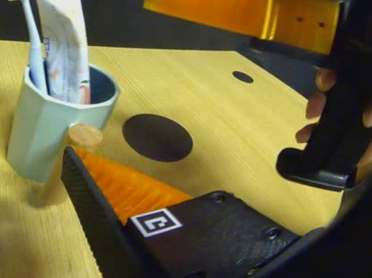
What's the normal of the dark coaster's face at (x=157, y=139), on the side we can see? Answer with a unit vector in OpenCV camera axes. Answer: [0.46, -0.67, -0.58]
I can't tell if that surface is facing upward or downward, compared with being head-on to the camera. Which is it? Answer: Up.
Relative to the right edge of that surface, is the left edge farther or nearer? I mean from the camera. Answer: Nearer.
